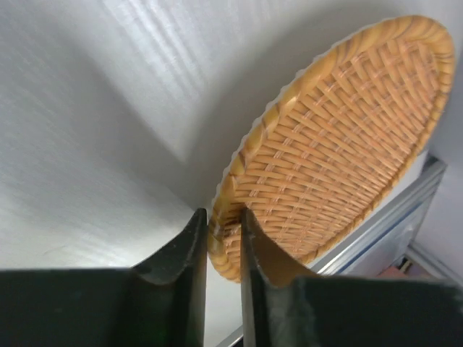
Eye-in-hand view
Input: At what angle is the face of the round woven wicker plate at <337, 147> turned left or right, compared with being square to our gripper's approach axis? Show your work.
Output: Normal (right, down, forward): x=0.48, y=0.58, z=-0.66
Fingers: x=0.00, y=-0.76, z=0.65
Result: 28° right.
